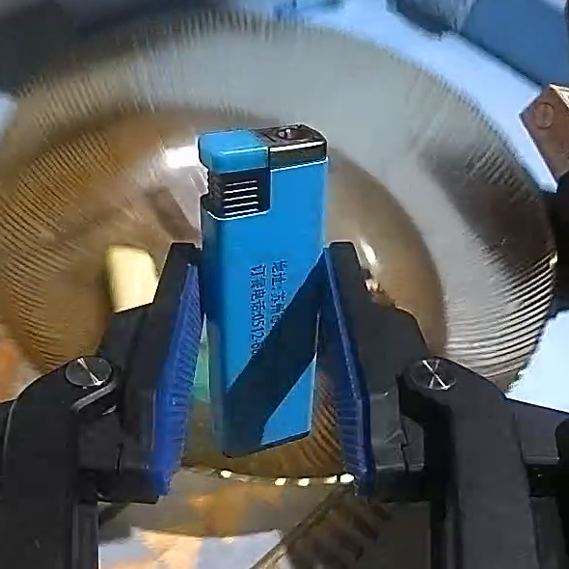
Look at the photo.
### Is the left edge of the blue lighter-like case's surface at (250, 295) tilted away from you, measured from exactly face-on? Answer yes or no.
No

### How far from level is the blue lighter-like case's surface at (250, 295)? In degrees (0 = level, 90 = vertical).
60 deg

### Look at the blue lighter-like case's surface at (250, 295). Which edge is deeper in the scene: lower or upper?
The lower edge

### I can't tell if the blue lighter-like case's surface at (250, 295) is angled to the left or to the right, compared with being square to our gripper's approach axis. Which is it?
To the right

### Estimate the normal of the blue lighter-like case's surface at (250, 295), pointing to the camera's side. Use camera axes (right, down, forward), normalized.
x=0.40, y=0.45, z=-0.80

